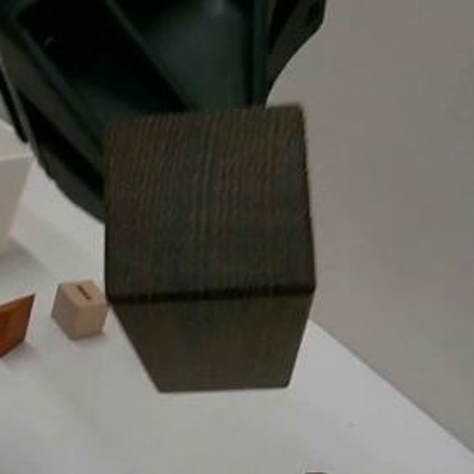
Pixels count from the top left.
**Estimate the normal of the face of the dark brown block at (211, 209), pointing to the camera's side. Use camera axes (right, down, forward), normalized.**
(-0.04, -0.42, -0.91)

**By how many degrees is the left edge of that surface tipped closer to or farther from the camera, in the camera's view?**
5 degrees farther from the camera

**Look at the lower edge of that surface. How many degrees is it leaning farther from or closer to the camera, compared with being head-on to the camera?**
27 degrees closer to the camera

